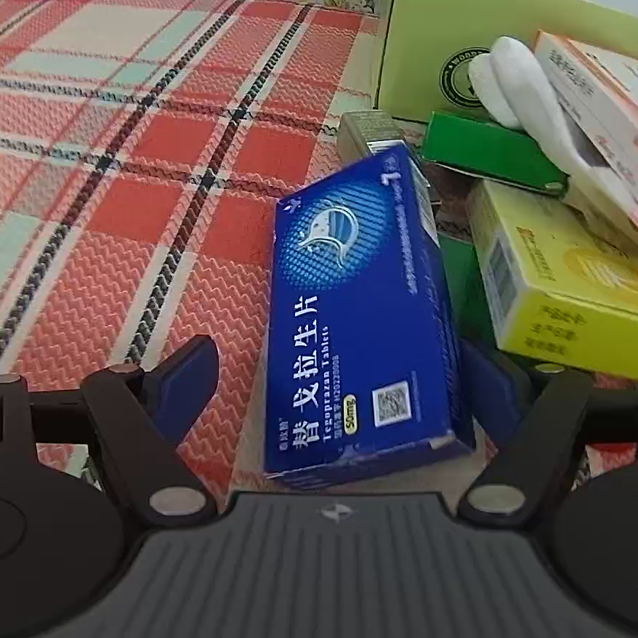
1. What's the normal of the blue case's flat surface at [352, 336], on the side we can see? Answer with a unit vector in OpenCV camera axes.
(-0.58, -0.39, -0.72)
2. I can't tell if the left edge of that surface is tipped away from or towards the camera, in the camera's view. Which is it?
away from the camera
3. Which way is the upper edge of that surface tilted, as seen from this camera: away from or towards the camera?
away from the camera
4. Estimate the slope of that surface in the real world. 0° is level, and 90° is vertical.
41°
